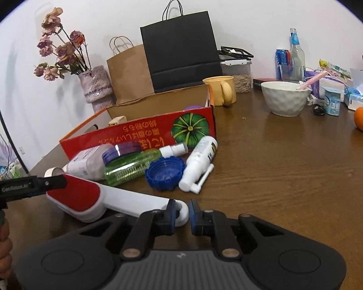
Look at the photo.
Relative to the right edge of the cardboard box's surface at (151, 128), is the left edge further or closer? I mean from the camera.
further

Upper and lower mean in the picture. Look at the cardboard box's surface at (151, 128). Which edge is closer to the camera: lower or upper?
upper

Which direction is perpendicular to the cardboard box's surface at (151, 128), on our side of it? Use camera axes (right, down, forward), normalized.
[-0.12, 0.50, -0.86]

